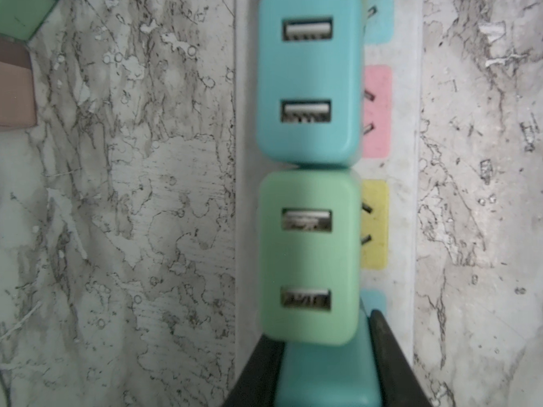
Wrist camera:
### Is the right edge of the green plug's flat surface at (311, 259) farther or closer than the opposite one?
Closer

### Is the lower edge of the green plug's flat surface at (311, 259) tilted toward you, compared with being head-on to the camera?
No

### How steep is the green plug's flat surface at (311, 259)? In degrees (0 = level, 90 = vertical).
4°

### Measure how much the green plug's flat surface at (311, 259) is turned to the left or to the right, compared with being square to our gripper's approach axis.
7° left

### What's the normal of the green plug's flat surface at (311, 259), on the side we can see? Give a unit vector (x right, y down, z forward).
x=-0.29, y=0.11, z=-0.95

